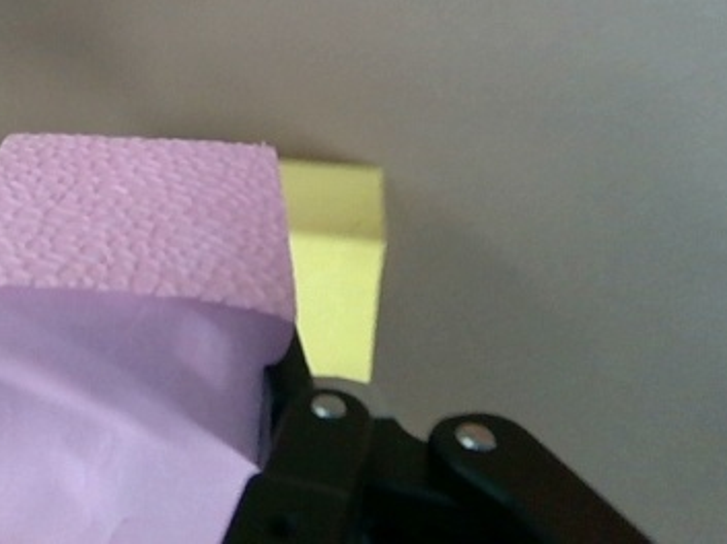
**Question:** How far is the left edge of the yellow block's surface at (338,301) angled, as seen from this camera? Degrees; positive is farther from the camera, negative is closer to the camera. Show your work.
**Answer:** Normal (right, down, forward): (-0.02, 0.55, -0.83)
Result: 3

